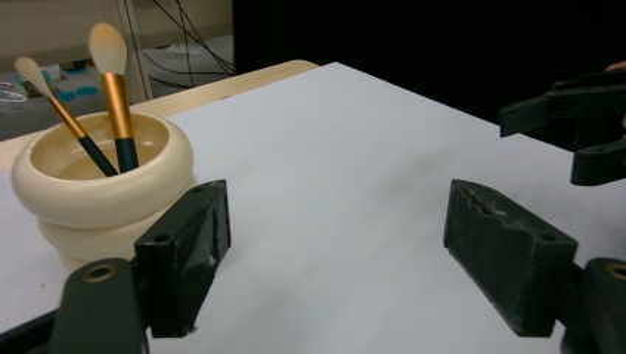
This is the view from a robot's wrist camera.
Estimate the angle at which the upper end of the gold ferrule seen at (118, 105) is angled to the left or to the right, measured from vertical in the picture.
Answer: 12° to the left
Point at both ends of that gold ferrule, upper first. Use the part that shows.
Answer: (111, 72) and (124, 137)
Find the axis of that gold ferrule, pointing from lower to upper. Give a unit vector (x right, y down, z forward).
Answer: [-0.16, -0.98, -0.10]
